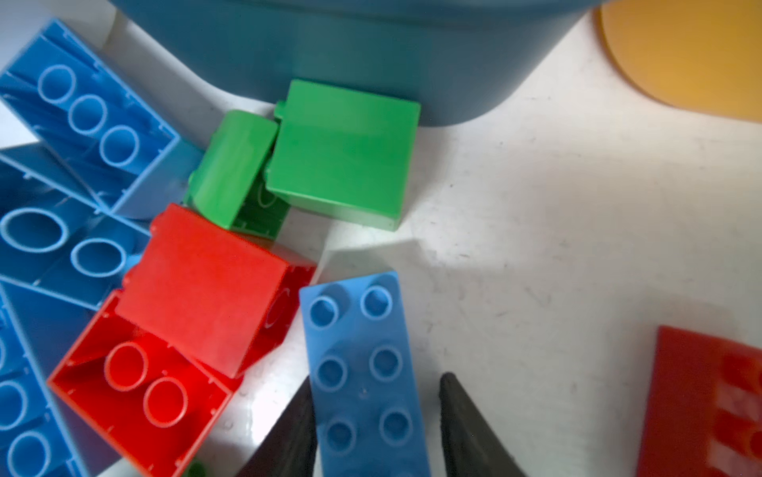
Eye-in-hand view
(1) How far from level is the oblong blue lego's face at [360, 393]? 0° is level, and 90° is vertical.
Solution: 1°.
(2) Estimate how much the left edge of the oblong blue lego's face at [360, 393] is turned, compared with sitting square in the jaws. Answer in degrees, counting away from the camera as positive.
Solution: 3
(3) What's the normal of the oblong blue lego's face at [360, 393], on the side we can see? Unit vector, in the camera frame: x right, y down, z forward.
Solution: (-0.04, -0.10, -0.99)
